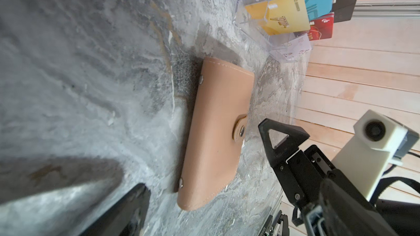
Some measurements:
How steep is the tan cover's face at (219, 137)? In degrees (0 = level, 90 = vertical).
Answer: 4 deg
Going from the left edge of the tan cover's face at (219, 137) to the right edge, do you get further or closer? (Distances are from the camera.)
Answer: further
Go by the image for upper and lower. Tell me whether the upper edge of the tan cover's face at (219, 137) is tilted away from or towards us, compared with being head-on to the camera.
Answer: towards us
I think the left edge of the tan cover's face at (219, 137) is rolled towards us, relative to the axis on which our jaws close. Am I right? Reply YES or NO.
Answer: YES
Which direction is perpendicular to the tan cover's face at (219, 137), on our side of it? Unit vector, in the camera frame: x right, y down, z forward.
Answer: (0.75, 0.29, -0.59)
